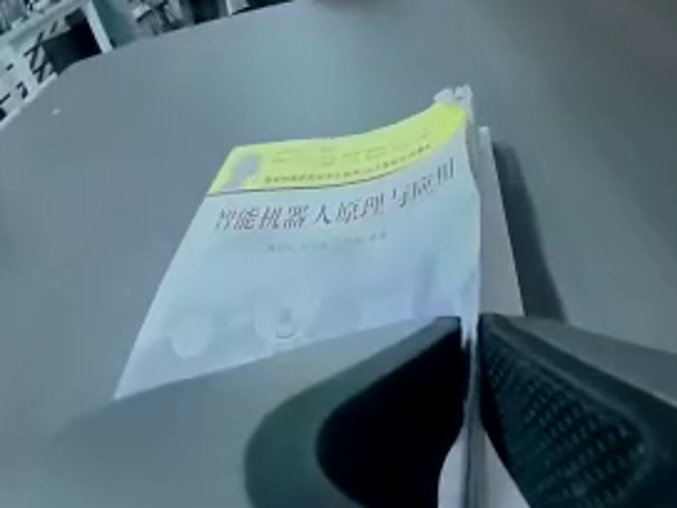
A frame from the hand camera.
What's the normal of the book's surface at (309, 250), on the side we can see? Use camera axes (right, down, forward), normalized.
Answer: x=-0.29, y=-0.56, z=-0.77
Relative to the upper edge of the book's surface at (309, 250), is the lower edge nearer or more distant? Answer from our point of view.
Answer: nearer
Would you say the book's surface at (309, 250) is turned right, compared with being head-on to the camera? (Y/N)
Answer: N
